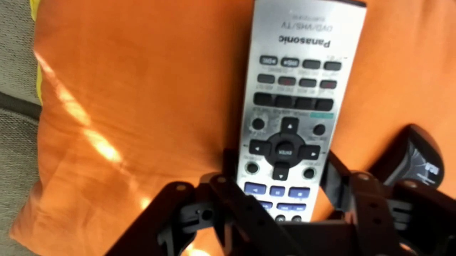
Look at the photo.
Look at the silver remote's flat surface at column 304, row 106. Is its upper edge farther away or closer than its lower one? closer
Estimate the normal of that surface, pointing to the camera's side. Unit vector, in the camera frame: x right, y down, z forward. (-0.03, 0.35, -0.94)
